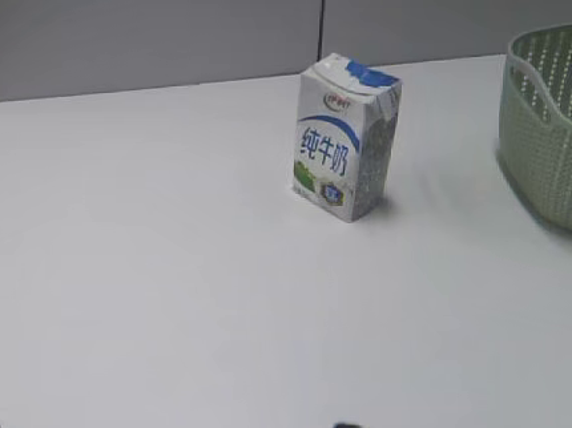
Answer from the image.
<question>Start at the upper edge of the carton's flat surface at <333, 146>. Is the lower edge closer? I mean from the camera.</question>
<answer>no</answer>
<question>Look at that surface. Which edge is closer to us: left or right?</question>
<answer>the right edge</answer>
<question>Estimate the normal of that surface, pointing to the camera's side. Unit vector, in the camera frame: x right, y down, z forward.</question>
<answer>x=-0.69, y=0.46, z=-0.56</answer>
